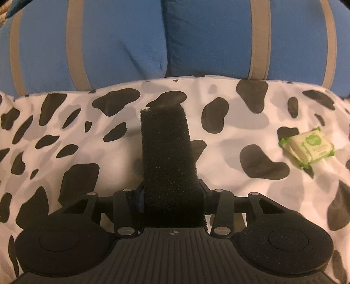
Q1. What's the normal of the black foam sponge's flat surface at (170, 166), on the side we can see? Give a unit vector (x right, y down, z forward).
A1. [0.03, -0.49, -0.87]

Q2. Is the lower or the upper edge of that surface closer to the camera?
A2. Lower.

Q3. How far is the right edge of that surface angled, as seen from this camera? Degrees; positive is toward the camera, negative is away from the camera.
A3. 0

